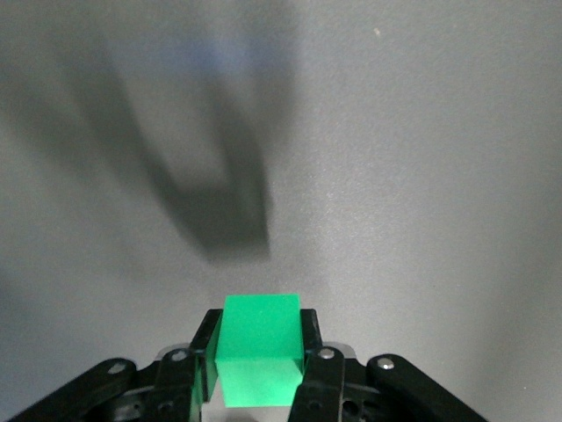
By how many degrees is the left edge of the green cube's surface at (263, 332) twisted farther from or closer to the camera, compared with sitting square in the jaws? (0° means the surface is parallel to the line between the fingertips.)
2° closer.

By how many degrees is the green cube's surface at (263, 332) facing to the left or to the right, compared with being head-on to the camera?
2° left.

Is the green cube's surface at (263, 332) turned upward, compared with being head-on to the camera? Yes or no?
Yes.

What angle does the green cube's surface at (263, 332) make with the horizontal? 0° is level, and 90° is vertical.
90°.

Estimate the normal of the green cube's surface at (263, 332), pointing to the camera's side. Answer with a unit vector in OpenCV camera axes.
[0.01, -0.84, -0.54]

